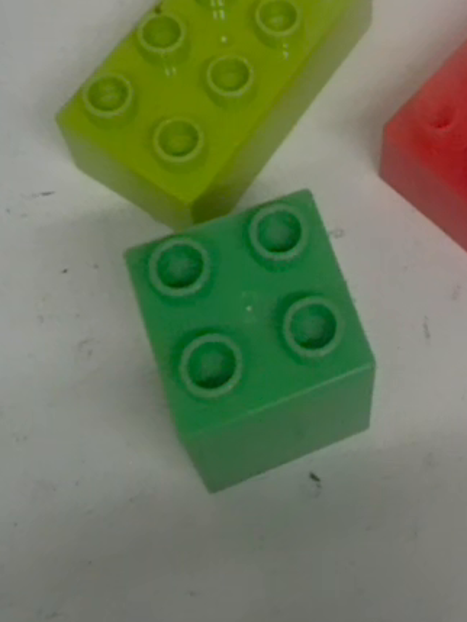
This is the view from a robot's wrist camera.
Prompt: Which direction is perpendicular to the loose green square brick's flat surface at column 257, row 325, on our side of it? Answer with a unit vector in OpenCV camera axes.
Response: (-0.07, -0.34, -0.94)

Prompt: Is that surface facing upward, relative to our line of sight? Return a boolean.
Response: true

